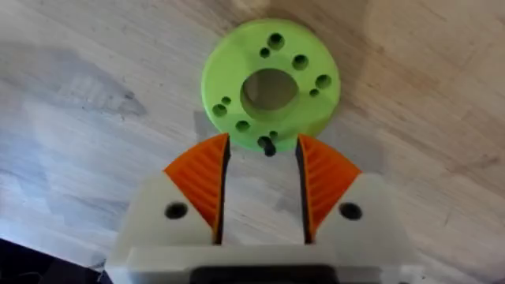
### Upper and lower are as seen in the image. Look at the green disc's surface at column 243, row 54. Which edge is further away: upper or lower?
lower

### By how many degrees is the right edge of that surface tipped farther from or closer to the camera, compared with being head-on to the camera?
3 degrees closer

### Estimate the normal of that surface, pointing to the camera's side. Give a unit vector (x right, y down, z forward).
x=-0.02, y=0.55, z=-0.84

